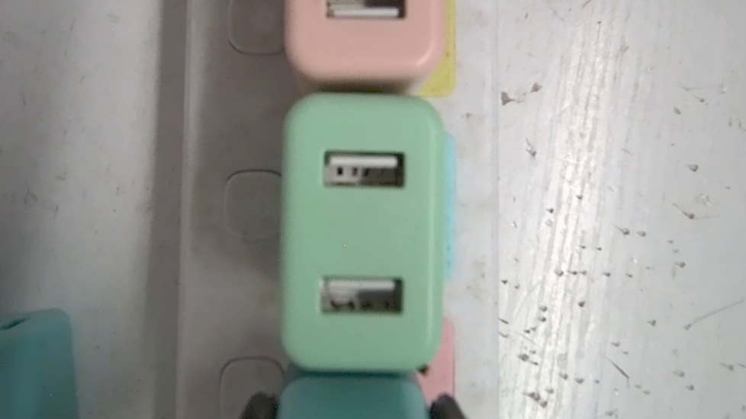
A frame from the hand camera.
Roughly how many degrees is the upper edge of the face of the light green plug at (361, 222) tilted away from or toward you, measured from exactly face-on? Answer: Toward me by 8 degrees.
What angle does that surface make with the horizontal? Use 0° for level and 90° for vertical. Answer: 1 degree.
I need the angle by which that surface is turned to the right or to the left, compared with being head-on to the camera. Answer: To the right by 4 degrees.
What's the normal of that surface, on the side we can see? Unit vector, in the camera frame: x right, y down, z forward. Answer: (0.08, 0.12, -0.99)
